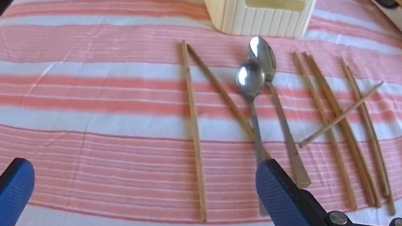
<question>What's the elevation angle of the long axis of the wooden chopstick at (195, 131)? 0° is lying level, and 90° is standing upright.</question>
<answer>0°</answer>
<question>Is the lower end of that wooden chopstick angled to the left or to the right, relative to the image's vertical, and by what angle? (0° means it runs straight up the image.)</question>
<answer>right by 7°</answer>
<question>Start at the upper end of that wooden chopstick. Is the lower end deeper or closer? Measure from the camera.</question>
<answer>closer</answer>
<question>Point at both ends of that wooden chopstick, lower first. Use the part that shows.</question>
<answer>(204, 221) and (182, 40)</answer>
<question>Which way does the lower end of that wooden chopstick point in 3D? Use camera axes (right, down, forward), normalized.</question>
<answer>(0.12, 0.79, -0.60)</answer>
